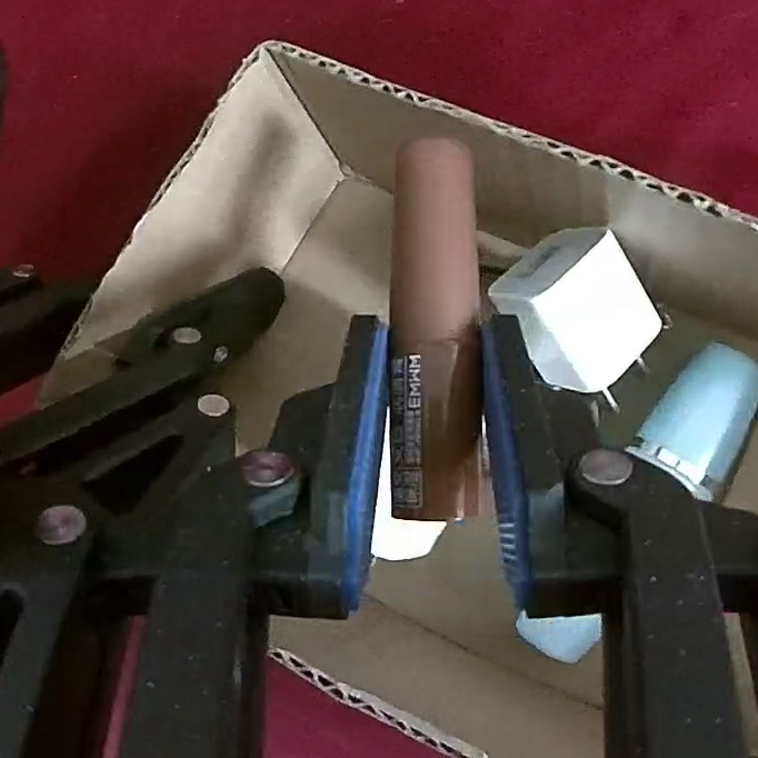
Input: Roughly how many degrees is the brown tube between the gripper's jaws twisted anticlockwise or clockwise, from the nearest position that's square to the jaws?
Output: 2 degrees anticlockwise
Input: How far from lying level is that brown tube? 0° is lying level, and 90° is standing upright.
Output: 1 degree
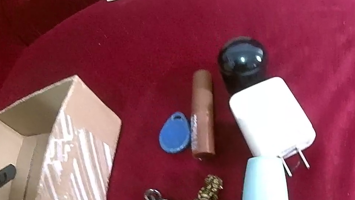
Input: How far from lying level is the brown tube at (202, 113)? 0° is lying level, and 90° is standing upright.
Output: 1 degree
